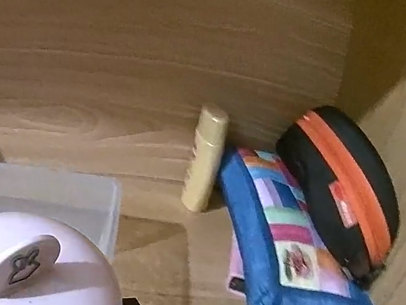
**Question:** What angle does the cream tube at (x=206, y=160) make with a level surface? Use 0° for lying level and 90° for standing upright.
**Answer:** 88°.

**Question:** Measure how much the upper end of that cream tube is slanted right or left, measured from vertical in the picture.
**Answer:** 12° right.

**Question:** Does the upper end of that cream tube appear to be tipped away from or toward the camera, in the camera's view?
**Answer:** Toward.

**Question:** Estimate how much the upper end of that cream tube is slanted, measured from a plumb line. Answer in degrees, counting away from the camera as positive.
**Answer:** -1

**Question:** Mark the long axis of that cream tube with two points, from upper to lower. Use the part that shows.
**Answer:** (x=216, y=106) and (x=193, y=212)

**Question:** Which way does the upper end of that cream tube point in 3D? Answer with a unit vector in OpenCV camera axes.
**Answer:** [0.20, -0.87, -0.46]

